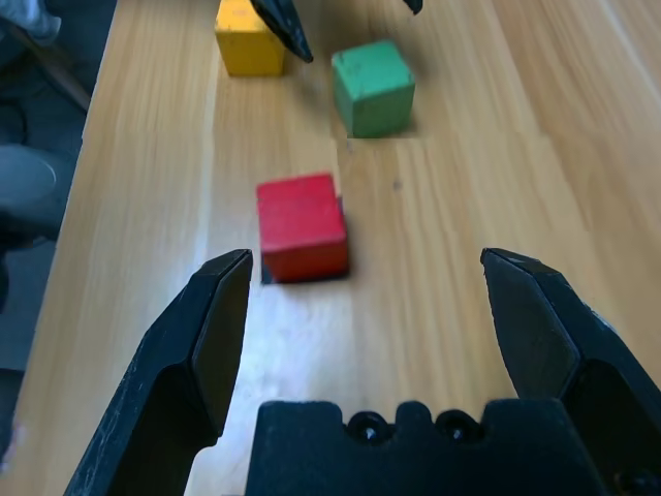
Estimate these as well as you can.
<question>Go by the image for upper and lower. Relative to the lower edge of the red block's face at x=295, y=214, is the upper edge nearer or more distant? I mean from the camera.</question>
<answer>More distant.</answer>
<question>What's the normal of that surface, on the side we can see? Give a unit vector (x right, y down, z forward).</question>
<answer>(-0.02, -0.38, -0.92)</answer>
